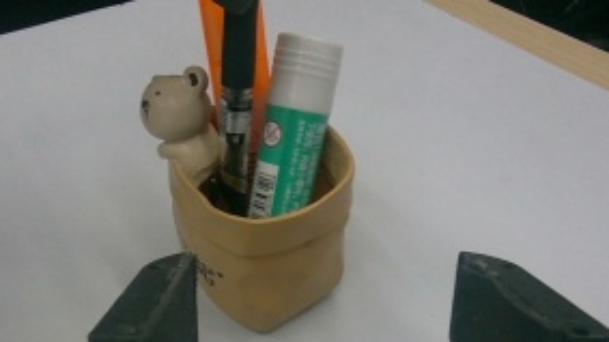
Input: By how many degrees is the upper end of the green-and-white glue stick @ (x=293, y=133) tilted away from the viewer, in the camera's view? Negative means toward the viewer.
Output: -4
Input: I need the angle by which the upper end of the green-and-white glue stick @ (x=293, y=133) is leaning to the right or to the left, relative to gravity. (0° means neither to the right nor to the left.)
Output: Right by 12 degrees.
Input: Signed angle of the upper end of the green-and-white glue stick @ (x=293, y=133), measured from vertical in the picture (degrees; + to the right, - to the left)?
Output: 10
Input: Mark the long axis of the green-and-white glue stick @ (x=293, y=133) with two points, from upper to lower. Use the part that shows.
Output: (x=310, y=37) and (x=278, y=221)
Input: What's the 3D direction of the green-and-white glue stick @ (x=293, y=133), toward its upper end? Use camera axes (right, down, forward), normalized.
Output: (0.18, -0.97, -0.14)
